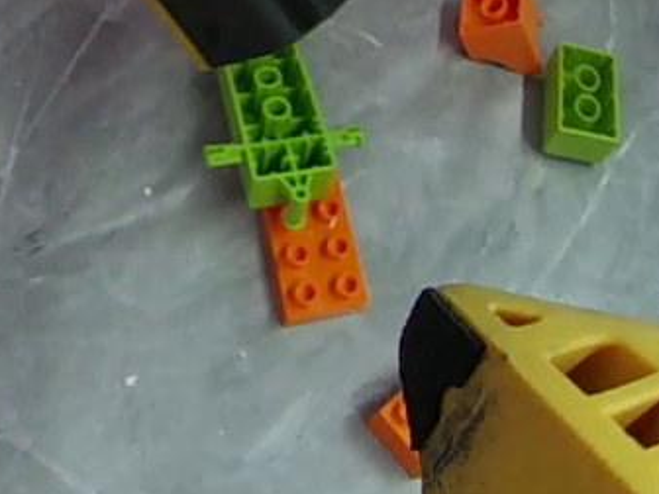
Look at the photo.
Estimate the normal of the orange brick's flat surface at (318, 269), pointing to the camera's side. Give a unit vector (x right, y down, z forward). (0.15, -0.24, -0.96)
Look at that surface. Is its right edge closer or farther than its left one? Farther.
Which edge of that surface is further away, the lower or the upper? Upper.
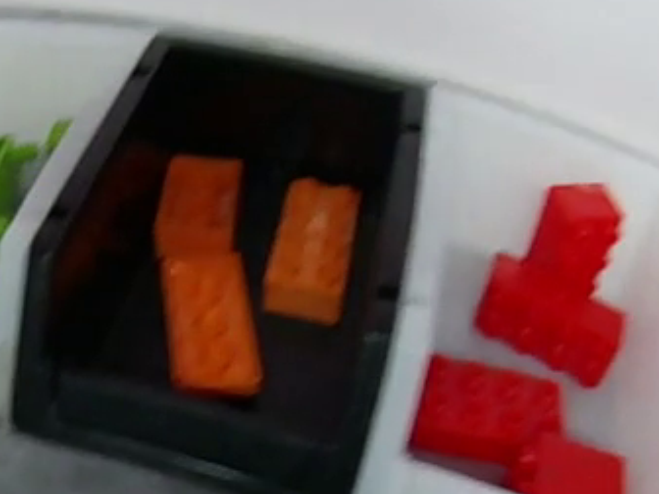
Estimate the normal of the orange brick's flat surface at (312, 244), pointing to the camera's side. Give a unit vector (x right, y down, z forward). (0.10, -0.66, -0.74)
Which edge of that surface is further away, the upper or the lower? Upper.
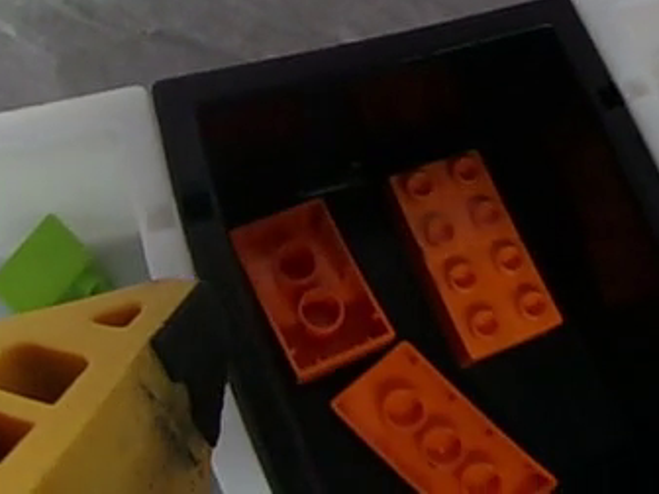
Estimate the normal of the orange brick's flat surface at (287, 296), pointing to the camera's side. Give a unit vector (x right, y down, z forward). (0.06, -0.25, -0.97)
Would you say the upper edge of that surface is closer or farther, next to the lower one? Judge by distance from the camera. Farther.
